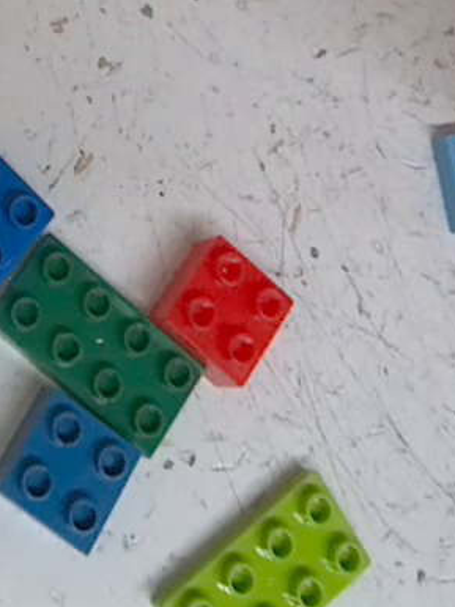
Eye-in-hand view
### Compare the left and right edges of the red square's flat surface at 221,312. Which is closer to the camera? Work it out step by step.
Normal (right, down, forward): [0.23, -0.07, -0.97]
Result: the left edge

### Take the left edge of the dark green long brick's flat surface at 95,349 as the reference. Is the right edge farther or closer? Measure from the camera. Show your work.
Normal (right, down, forward): [0.32, -0.05, -0.94]
Result: farther

